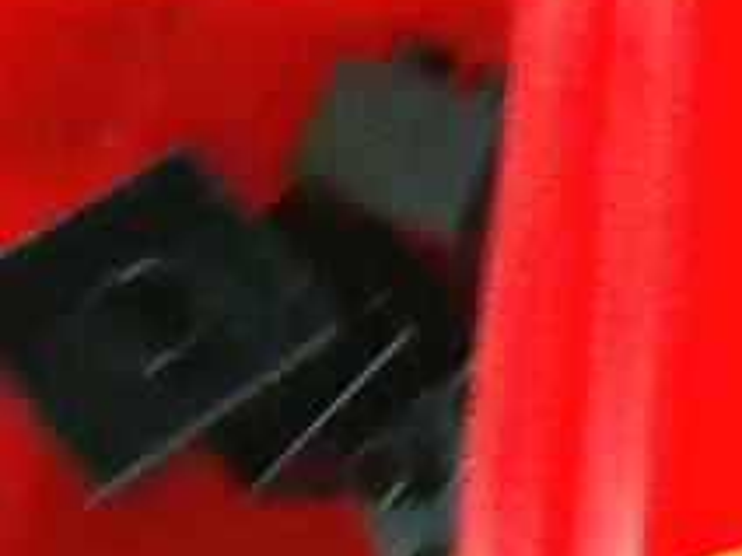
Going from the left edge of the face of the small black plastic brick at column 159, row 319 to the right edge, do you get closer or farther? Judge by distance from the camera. closer
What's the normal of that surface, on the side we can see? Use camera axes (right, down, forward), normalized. x=-0.13, y=-0.12, z=-0.98
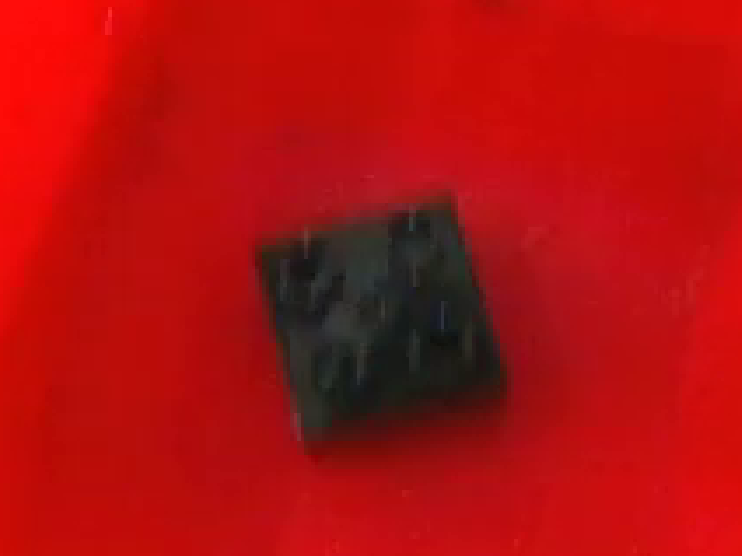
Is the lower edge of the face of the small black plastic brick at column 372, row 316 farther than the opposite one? no
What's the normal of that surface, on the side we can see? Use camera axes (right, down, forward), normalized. x=-0.13, y=-0.28, z=-0.95
